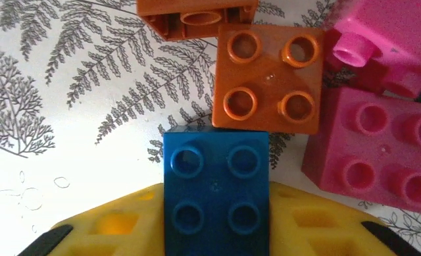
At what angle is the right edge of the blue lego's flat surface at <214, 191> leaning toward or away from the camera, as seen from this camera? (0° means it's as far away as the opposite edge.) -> 3 degrees toward
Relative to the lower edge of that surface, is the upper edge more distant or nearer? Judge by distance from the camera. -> nearer
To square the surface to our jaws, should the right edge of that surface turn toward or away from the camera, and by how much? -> turn it 3 degrees away from the camera
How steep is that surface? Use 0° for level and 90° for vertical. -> 0 degrees
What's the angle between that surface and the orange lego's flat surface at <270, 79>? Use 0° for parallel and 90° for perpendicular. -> 2 degrees
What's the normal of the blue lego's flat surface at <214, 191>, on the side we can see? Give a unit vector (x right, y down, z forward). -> (-0.07, 0.11, -0.99)
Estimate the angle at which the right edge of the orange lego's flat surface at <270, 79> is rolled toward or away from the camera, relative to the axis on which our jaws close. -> 5 degrees toward
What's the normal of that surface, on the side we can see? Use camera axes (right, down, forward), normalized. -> (-0.10, 0.10, -0.99)
